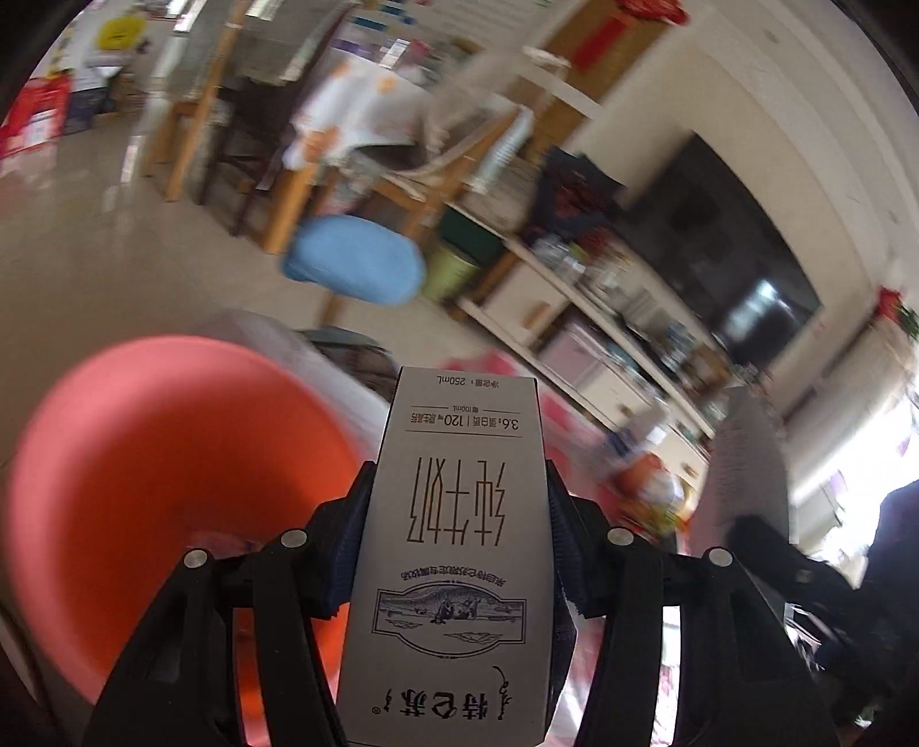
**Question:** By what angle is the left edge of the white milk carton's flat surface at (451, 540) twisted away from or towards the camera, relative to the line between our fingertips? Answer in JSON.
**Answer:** {"direction": "towards", "degrees": 3}

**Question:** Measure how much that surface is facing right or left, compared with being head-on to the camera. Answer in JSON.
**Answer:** {"direction": "right", "degrees": 2}

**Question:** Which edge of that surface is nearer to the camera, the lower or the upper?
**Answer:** The lower edge.

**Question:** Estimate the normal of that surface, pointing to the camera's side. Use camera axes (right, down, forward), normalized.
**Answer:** x=0.06, y=-0.68, z=-0.74

